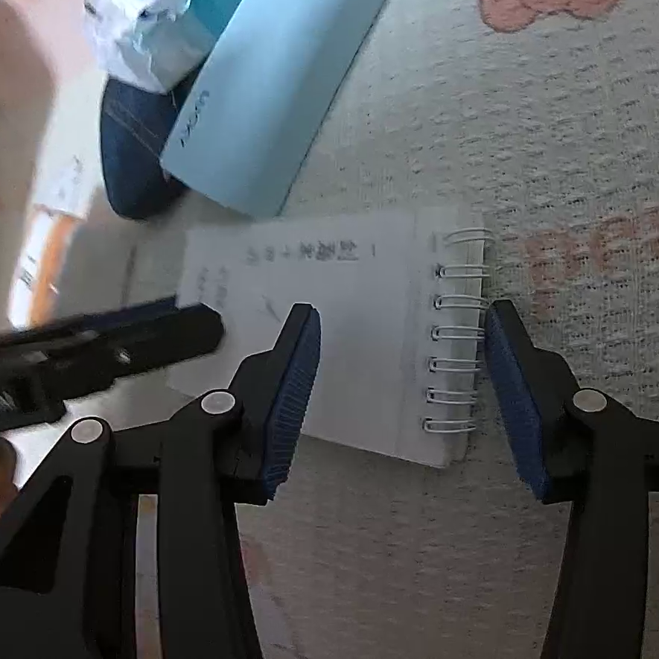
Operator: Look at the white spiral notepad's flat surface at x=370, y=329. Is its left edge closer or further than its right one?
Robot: further
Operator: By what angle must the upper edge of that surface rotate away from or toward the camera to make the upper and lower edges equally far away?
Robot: turn it toward the camera by 5 deg
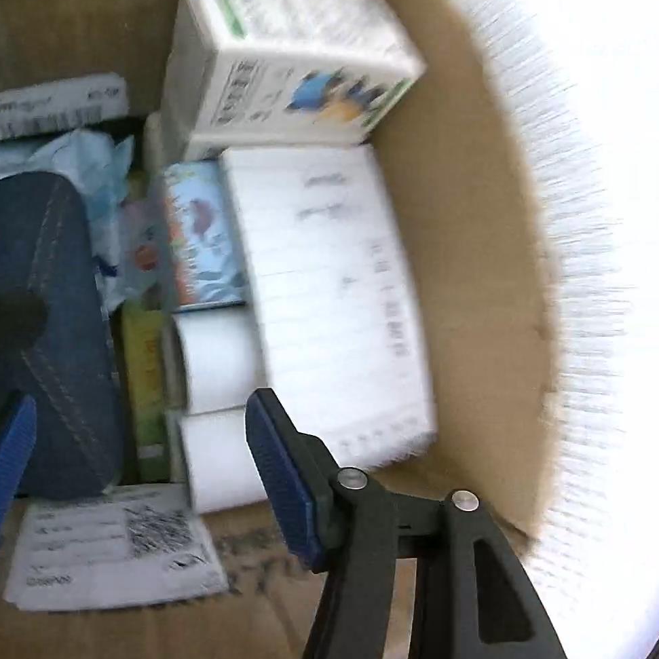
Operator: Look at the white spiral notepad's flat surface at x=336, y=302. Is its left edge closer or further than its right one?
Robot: closer
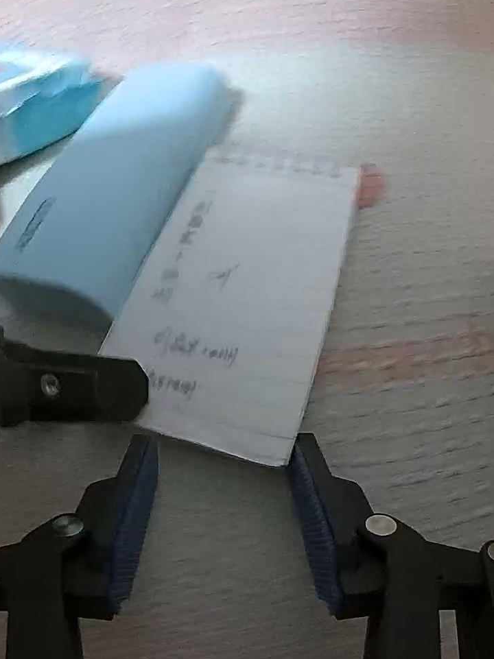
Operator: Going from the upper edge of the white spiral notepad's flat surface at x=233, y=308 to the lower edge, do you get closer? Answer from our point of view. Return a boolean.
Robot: true
